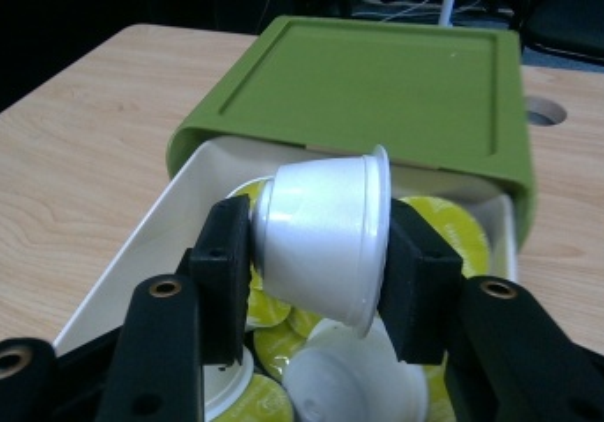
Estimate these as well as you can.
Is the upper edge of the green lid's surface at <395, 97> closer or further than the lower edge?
further
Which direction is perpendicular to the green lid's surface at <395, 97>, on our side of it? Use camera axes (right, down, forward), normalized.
(-0.04, -0.69, -0.72)
